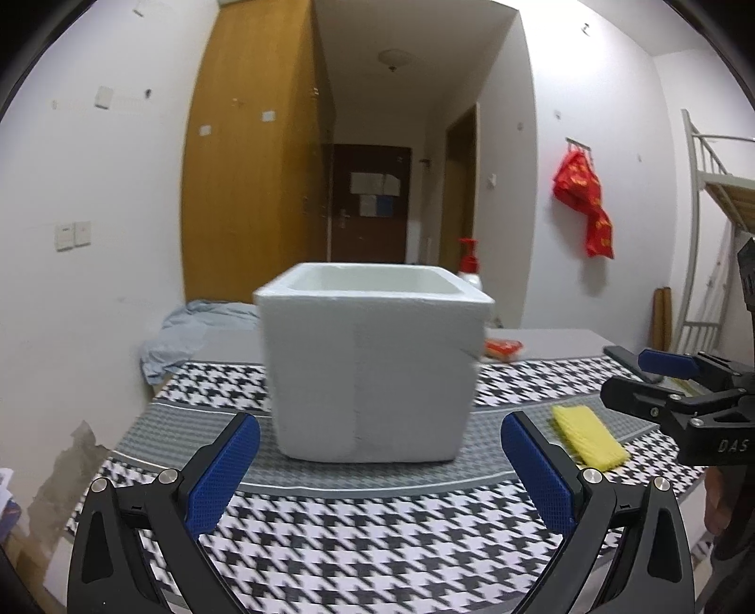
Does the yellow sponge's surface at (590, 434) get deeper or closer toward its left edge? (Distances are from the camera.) closer
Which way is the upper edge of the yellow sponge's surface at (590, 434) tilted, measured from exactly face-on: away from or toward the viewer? away
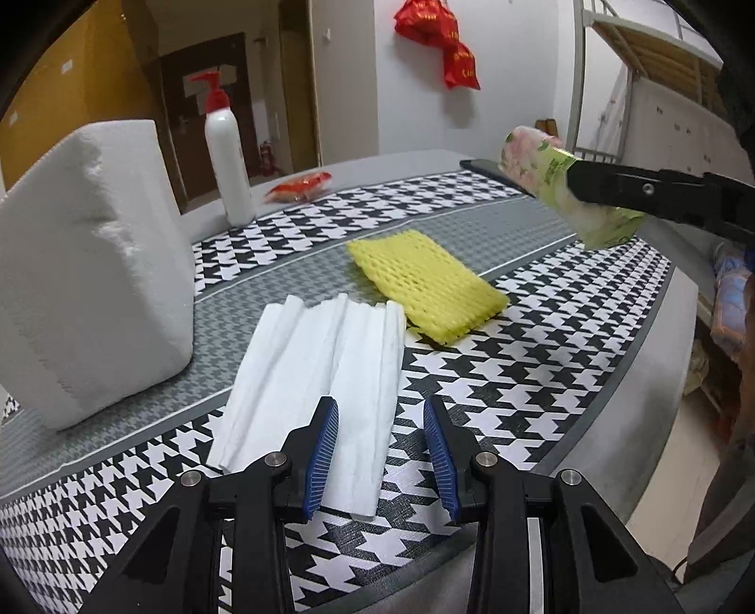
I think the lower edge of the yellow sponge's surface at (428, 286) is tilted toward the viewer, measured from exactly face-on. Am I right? yes
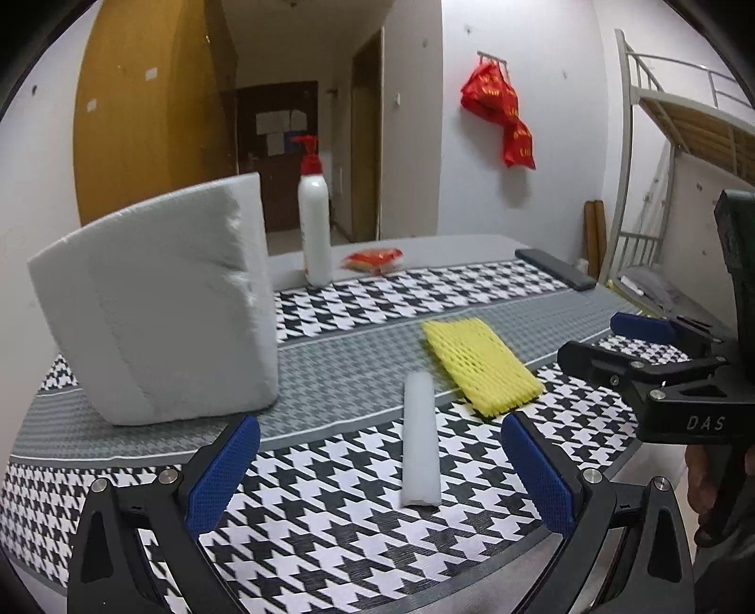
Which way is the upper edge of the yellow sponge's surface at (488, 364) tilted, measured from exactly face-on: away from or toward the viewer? away
